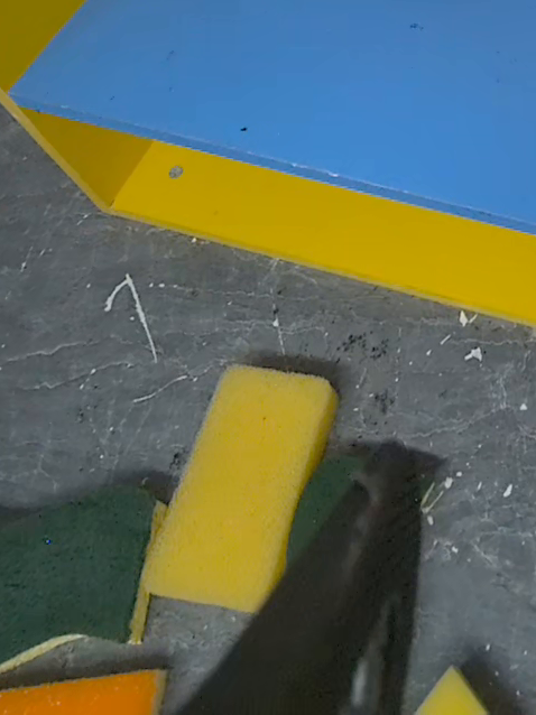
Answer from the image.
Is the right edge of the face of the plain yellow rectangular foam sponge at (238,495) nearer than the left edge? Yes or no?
yes

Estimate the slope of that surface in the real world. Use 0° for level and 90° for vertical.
0°

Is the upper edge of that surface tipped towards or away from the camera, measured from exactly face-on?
away

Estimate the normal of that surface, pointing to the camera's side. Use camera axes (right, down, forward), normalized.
[-0.31, -0.34, -0.89]

